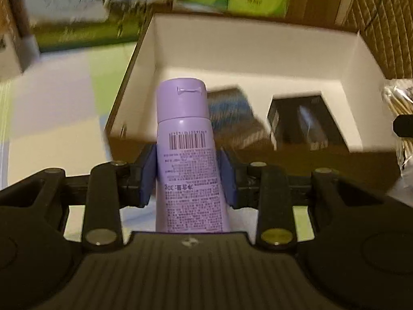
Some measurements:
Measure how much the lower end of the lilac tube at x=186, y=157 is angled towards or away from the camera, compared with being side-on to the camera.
Towards by 21°

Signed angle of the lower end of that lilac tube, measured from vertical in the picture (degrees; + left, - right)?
-6

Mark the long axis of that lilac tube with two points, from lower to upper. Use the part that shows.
x=195, y=236 and x=178, y=78

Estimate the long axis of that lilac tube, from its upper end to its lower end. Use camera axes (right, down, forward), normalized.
[0.13, 0.94, -0.33]

